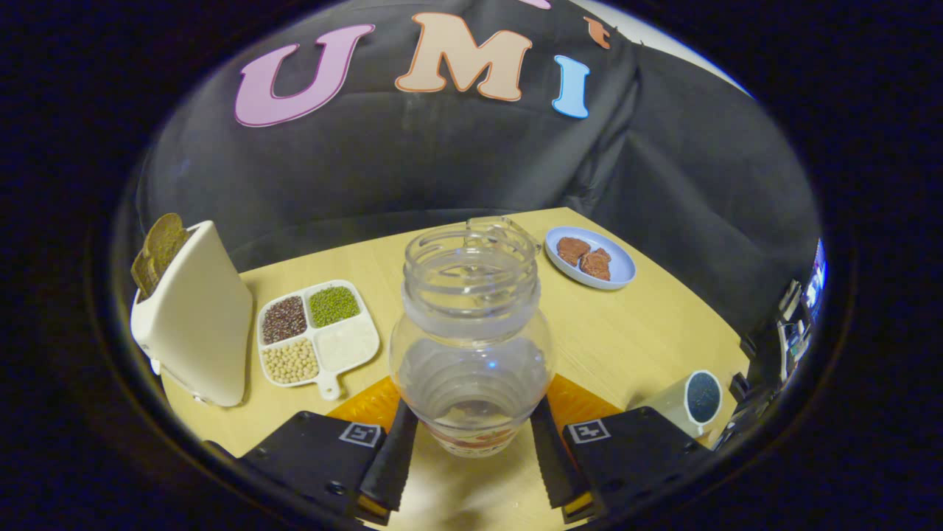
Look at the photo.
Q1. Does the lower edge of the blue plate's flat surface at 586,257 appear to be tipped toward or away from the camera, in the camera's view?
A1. Toward.

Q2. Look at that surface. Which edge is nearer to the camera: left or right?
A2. Left.

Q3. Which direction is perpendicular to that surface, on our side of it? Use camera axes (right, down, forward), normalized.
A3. [0.14, -0.74, -0.66]

